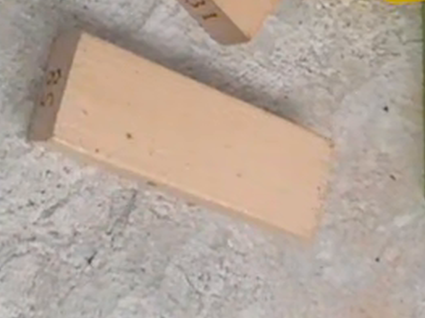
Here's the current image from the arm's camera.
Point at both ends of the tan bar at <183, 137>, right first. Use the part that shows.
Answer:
<326, 201> and <41, 73>
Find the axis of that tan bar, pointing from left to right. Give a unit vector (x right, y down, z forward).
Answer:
[0.80, 0.33, 0.51]
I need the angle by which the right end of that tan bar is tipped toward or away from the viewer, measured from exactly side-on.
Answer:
away from the viewer by 29°
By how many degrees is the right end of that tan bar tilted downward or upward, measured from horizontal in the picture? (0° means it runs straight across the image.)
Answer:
downward by 24°
